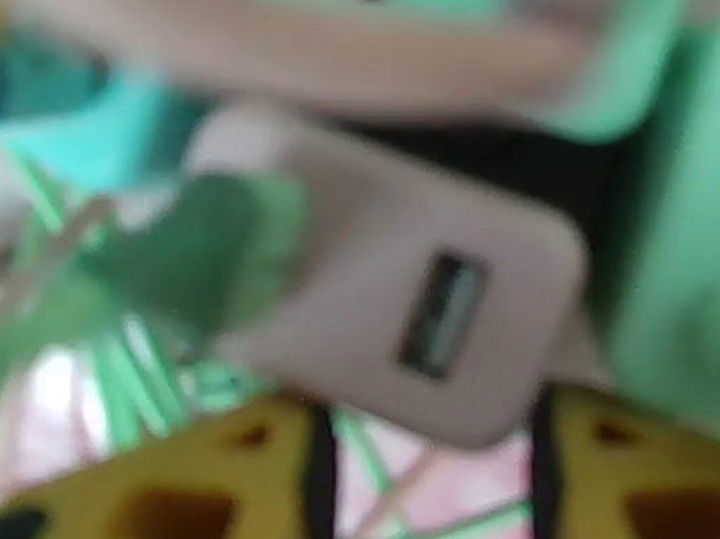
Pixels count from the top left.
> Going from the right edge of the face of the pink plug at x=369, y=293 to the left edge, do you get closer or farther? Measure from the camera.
farther
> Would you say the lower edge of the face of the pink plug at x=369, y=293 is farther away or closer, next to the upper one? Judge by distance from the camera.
farther away
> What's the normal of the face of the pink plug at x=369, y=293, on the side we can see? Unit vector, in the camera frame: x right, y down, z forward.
[-0.16, 0.15, -0.98]
